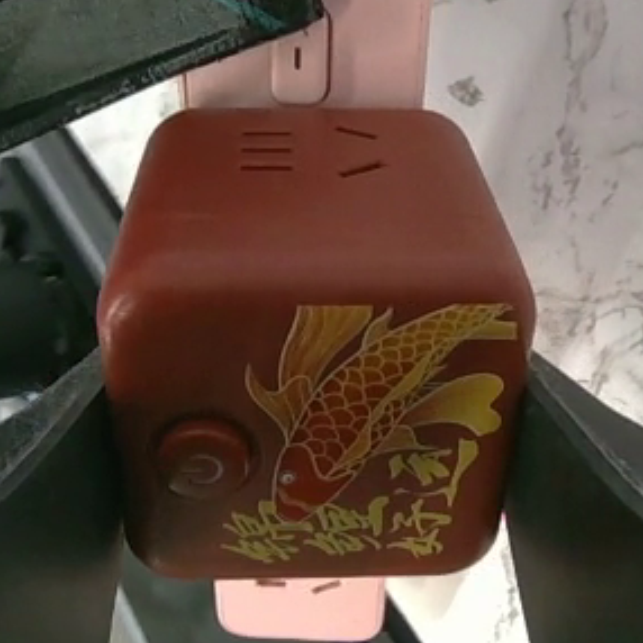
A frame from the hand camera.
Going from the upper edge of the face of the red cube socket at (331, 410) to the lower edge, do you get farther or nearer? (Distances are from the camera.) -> farther
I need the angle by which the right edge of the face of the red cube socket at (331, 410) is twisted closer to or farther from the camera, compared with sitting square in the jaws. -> 0 degrees
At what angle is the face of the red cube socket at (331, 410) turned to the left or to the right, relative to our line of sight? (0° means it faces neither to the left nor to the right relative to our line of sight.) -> 1 degree to the right
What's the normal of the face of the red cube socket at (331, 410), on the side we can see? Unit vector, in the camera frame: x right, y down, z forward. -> [0.00, 0.53, -0.85]
